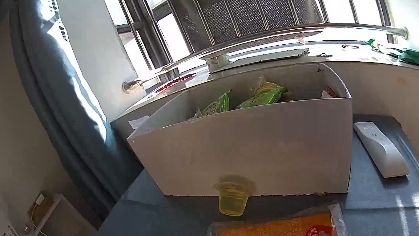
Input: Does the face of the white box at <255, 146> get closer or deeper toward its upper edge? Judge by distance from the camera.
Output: Closer.
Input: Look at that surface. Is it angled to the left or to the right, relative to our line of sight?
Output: To the left.
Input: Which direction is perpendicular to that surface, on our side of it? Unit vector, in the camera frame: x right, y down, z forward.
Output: x=-0.35, y=0.43, z=-0.83
